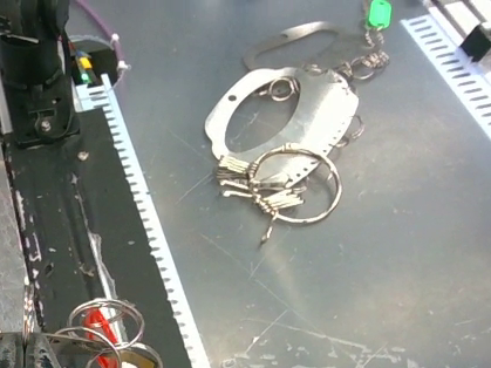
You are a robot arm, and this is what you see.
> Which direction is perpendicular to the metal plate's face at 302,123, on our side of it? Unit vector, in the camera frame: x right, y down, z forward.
(0.12, -0.60, -0.79)
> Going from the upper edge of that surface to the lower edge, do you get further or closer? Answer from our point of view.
Closer.
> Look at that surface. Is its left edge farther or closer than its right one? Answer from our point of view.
Closer.
